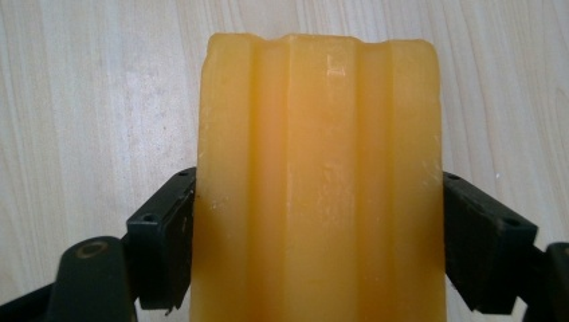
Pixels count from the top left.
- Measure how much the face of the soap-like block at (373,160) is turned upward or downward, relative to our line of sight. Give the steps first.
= Normal (right, down, forward): (0.00, -0.08, -1.00)
Result: Upward by 5°.
